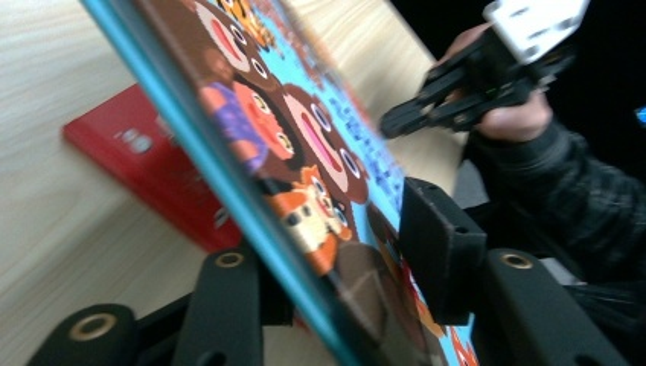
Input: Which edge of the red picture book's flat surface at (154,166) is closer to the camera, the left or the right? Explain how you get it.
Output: Normal (right, down, forward): (0.60, -0.35, -0.72)
Result: Left
